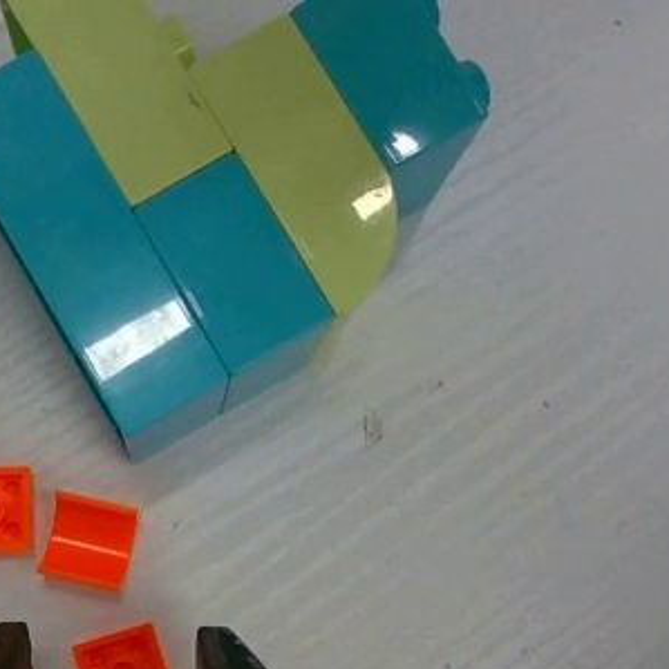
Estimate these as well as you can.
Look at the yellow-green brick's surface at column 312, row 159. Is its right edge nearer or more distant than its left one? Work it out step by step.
Normal (right, down, forward): [0.18, -0.27, -0.94]
Result: More distant
